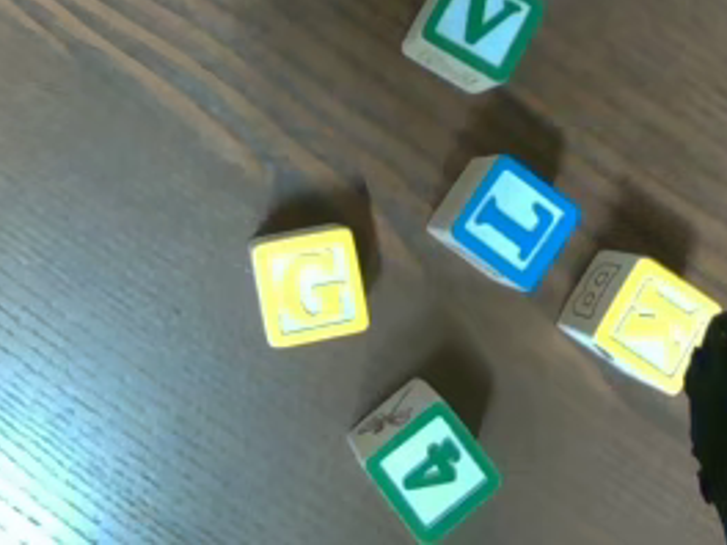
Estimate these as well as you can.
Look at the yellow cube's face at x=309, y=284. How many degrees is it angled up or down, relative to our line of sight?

7 degrees down.

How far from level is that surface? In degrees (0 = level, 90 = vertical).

2 degrees.

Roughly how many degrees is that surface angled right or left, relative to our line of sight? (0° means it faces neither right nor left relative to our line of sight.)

4 degrees right.

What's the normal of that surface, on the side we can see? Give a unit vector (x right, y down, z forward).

(0.13, 0.11, -0.99)

